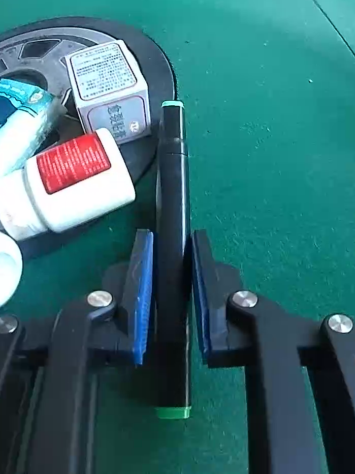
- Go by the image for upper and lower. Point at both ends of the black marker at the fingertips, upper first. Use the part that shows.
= (172, 100) and (173, 418)
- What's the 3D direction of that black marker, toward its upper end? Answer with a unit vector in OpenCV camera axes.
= [-0.01, -0.93, 0.37]
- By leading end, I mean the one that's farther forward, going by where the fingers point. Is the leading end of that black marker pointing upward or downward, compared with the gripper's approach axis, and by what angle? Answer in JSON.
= {"direction": "up", "degrees": 39}
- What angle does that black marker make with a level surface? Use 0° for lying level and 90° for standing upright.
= 0 degrees.
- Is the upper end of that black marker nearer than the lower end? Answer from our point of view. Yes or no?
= No.
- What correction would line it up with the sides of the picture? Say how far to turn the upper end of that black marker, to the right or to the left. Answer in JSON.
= {"turn": "none", "degrees": 0}
